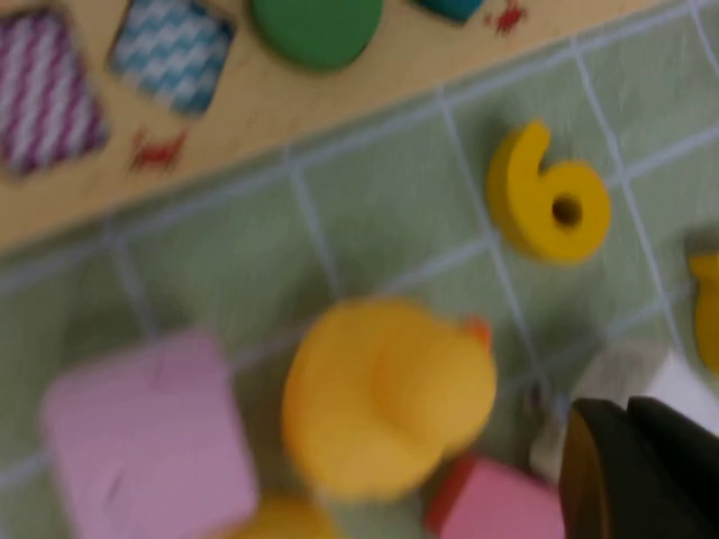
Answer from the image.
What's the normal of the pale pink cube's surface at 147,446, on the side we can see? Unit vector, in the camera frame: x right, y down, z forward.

(0.28, -0.07, -0.96)

